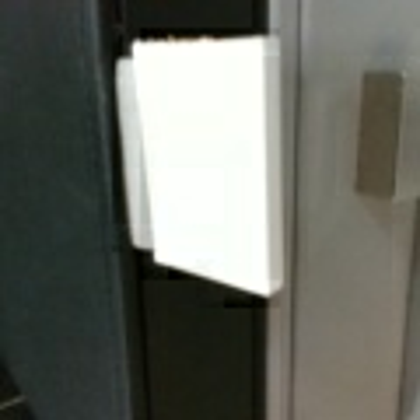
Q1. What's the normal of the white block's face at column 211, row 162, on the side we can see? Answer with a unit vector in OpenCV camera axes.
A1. x=-0.67, y=0.24, z=-0.71

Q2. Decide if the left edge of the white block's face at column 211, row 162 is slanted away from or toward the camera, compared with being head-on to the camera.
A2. away

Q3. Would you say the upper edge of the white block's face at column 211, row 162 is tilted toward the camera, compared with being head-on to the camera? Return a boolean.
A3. true

